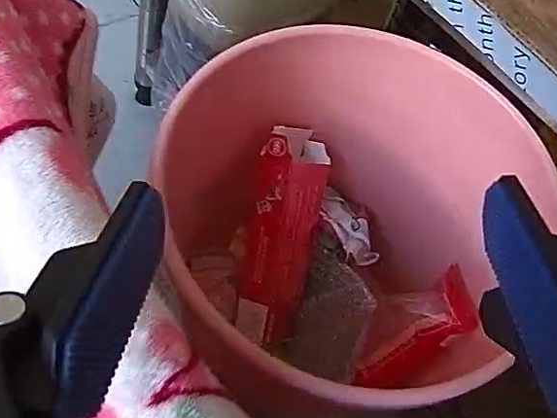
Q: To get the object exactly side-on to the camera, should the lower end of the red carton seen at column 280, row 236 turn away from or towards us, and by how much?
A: Turn it 14° towards us.
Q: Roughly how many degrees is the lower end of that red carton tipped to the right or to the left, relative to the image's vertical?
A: 11° left.
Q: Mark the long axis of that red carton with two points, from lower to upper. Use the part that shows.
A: column 258, row 344 and column 301, row 128
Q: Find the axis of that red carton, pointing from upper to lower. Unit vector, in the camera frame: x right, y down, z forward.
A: (-0.19, 0.96, 0.18)
